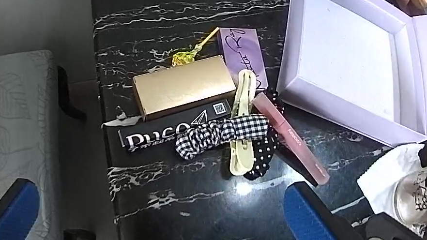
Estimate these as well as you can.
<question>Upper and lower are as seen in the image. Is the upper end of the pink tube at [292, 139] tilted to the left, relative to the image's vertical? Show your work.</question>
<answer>Ends: upper [256, 95]; lower [325, 183]
Result: Yes.</answer>
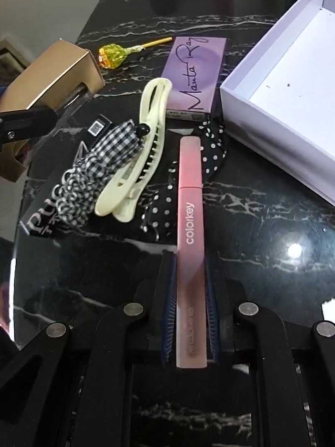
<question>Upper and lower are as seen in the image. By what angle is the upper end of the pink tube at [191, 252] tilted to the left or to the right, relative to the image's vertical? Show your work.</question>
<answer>Ends: upper [189, 136]; lower [192, 368]
Result: To the left by 1°.</answer>
